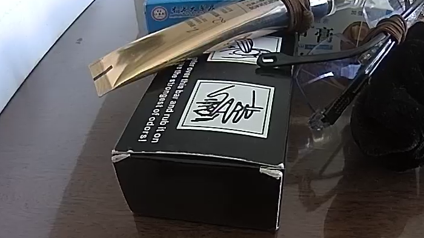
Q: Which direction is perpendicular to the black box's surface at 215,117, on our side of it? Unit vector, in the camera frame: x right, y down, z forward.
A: [-0.06, -0.78, -0.63]
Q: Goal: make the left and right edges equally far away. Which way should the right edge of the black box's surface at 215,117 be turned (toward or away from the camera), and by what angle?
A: Turn it 5° away from the camera
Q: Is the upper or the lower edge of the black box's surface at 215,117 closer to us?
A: Lower
